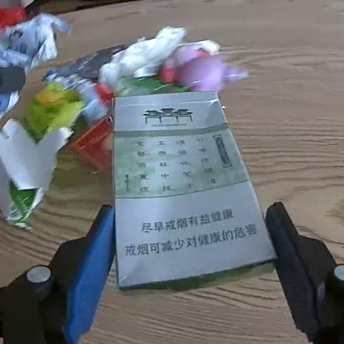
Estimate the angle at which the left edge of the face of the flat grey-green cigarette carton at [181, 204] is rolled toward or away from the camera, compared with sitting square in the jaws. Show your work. Normal (right, down, forward): [-0.12, -0.56, -0.82]
Line between the fingertips: [1.00, 0.01, -0.06]
Result: away from the camera by 4°
